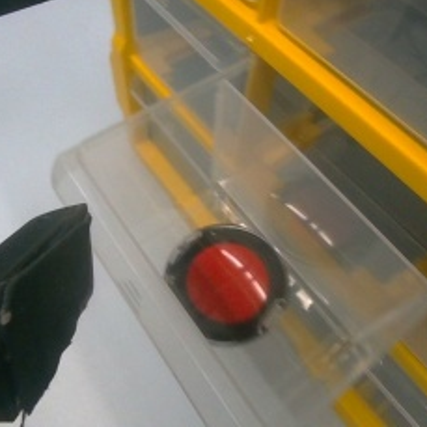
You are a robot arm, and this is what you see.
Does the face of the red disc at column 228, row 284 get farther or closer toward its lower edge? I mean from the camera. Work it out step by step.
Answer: Normal (right, down, forward): x=-0.03, y=-0.44, z=-0.90
Result: closer
